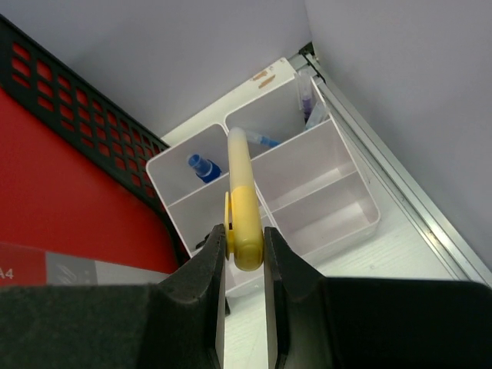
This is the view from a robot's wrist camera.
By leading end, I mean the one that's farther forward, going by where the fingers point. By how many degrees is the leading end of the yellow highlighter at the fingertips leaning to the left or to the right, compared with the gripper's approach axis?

3° left

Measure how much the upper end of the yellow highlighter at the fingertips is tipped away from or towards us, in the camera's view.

54° away

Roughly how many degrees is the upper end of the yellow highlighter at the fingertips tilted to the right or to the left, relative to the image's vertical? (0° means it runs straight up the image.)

4° left

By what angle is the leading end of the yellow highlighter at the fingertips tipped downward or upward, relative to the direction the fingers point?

11° down

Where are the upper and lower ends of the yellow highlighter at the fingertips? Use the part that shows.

(237,128) and (248,271)

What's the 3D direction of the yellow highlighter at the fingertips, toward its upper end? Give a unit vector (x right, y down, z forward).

(-0.06, -0.60, 0.80)

